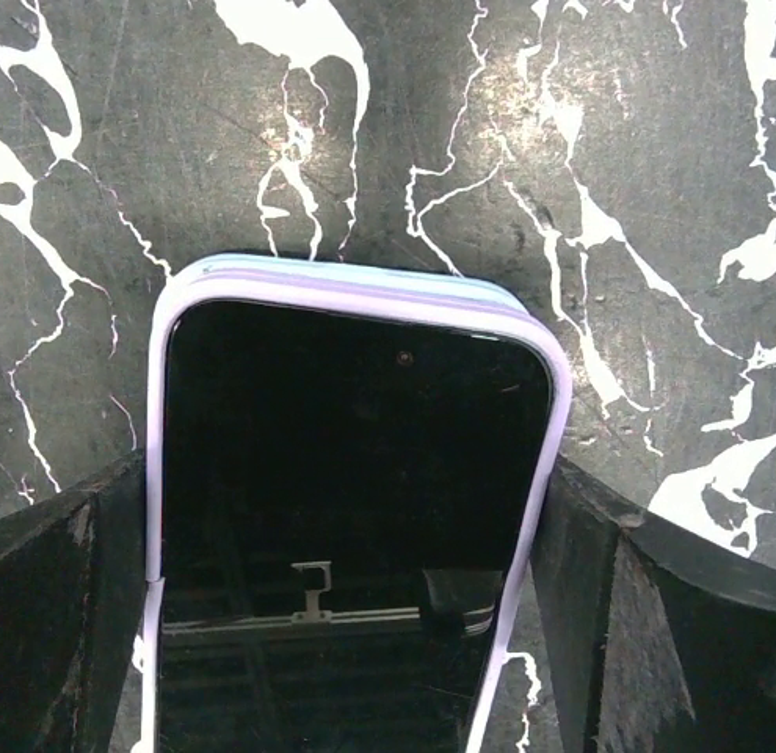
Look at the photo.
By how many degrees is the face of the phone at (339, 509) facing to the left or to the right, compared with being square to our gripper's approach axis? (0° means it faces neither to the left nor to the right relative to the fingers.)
right by 1°

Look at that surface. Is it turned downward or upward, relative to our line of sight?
down

